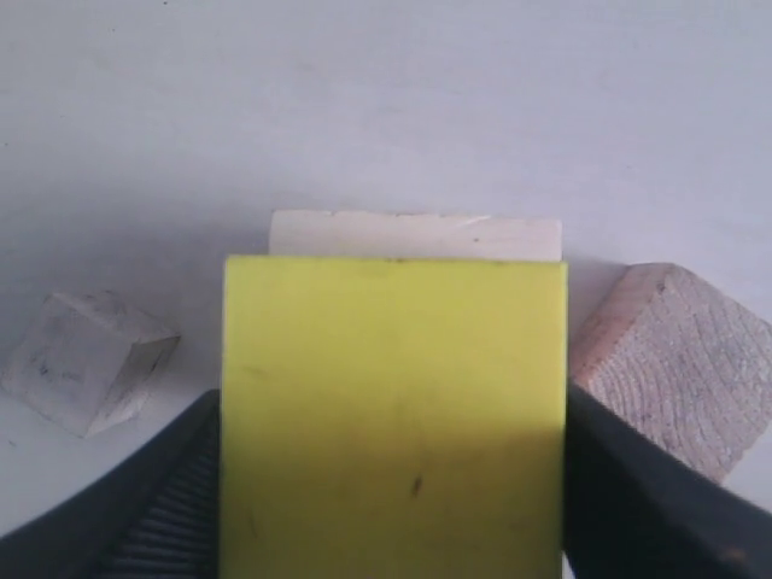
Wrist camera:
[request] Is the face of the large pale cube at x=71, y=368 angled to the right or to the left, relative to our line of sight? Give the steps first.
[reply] Normal (right, down, forward): (-0.11, 0.01, -0.99)
Result: To the left.
